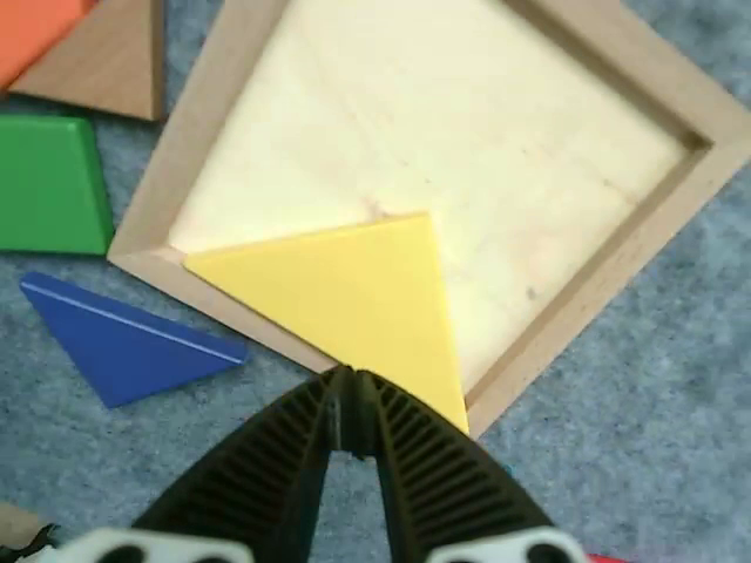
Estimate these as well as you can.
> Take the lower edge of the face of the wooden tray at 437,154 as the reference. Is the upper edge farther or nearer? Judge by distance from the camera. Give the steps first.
Normal (right, down, forward): (-0.02, 0.42, -0.91)
Result: Nearer.
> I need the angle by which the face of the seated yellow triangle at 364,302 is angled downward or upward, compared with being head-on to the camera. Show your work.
Normal (right, down, forward): (-0.03, 0.43, -0.90)
Result: Down by 27 deg.
